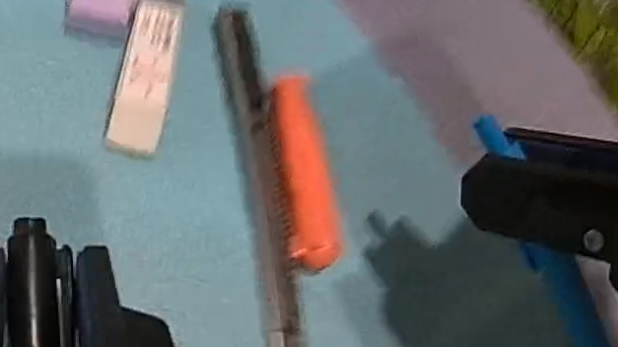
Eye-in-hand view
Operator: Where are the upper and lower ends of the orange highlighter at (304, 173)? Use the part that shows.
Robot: (285, 76) and (320, 271)
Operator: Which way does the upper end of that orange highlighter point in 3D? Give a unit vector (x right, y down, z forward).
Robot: (-0.18, -0.87, 0.45)
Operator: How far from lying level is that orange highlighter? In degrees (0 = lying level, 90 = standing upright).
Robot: 2 deg
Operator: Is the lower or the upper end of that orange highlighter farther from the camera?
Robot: the upper end
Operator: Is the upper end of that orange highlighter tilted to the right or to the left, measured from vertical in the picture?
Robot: to the left
